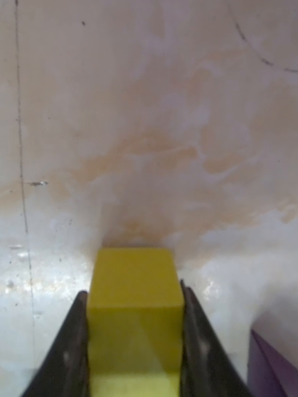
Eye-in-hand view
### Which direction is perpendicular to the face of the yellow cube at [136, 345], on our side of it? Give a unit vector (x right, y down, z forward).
x=0.10, y=0.25, z=-0.96

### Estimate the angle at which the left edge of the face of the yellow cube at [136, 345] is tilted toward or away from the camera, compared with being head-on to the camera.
toward by 3°

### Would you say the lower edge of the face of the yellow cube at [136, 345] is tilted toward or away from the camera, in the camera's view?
away

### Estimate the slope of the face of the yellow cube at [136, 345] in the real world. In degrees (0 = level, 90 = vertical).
6°

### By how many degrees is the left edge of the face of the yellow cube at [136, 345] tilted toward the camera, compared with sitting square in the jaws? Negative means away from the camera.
2

